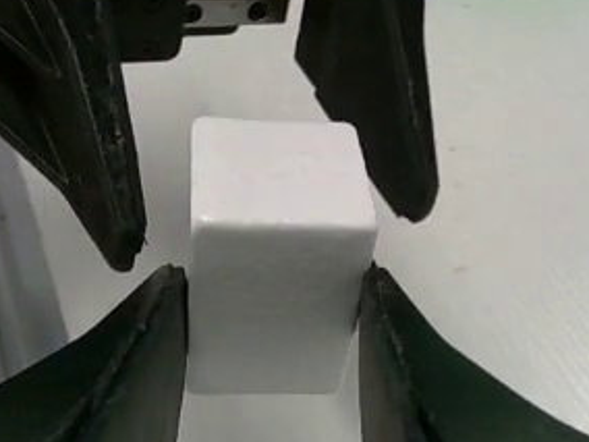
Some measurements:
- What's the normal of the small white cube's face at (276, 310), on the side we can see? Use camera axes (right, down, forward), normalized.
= x=0.10, y=0.64, z=-0.76
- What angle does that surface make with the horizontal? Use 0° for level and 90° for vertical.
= 74°
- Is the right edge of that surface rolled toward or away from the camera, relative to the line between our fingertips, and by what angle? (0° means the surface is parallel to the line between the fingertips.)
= 7° away from the camera
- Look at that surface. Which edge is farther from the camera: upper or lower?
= the lower edge
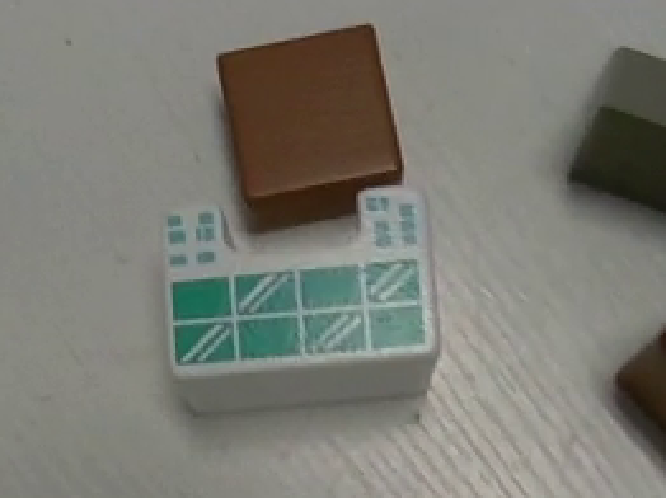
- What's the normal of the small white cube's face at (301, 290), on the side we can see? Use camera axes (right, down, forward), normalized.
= x=-0.02, y=-0.33, z=-0.94
